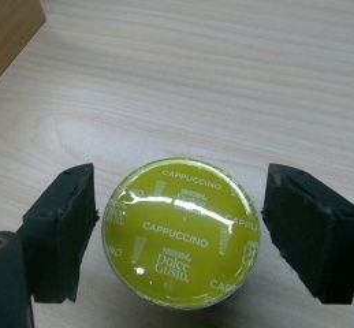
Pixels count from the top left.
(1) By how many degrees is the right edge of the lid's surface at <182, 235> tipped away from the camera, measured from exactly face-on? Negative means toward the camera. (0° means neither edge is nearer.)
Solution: 2
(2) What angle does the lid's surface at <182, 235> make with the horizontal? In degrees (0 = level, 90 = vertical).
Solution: 2 deg
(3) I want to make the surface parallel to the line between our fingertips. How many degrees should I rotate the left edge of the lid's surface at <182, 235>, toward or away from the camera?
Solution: turn it 4 deg toward the camera
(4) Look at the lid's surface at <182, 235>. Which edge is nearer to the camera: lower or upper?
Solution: lower
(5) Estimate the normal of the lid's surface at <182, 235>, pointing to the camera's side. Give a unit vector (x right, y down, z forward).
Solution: (0.01, -0.49, -0.87)
